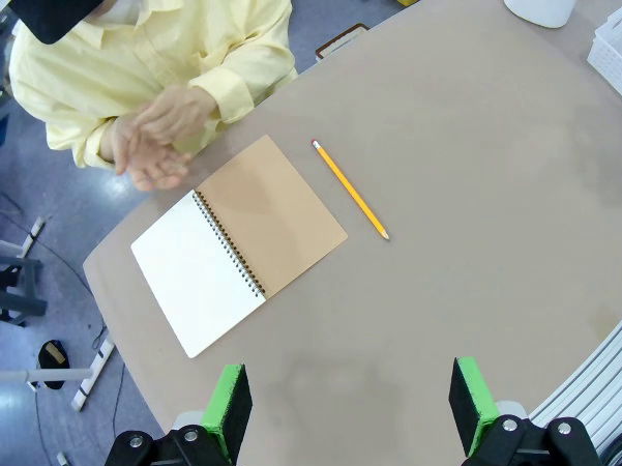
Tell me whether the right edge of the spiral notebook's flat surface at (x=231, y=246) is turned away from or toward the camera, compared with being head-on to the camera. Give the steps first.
Normal (right, down, forward): (-0.20, -0.24, -0.95)
Result: toward

